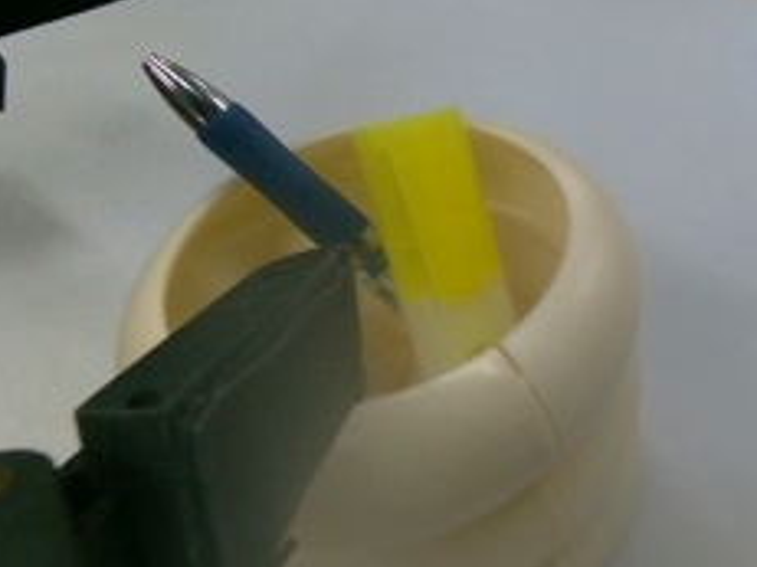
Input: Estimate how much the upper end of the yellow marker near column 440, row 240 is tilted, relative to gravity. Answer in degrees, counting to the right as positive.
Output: 0
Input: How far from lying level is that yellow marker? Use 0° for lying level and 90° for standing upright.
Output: 51°
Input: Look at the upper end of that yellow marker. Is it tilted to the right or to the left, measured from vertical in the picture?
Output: to the left
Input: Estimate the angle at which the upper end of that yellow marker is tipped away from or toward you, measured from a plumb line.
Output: away from me by 39°
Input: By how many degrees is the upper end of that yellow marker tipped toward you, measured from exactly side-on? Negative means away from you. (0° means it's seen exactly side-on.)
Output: 4
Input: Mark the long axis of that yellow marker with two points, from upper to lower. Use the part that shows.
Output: column 404, row 118 and column 476, row 361
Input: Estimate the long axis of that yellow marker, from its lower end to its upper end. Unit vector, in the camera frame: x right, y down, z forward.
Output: x=-0.29, y=-0.95, z=-0.10
